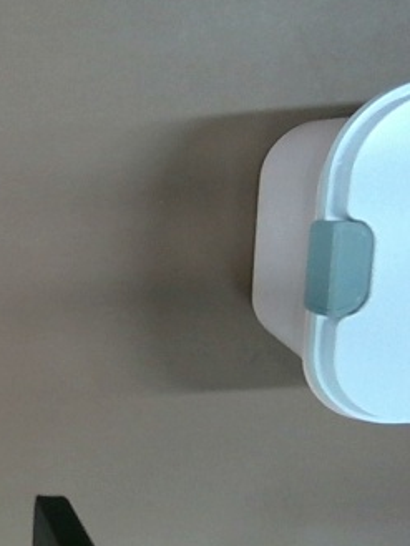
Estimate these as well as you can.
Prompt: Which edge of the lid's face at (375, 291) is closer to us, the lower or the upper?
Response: upper

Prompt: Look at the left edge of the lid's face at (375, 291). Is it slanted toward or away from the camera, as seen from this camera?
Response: toward

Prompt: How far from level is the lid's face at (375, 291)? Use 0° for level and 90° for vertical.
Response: 2°

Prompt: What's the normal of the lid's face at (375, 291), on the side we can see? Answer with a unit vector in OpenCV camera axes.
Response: [0.43, 0.23, -0.87]

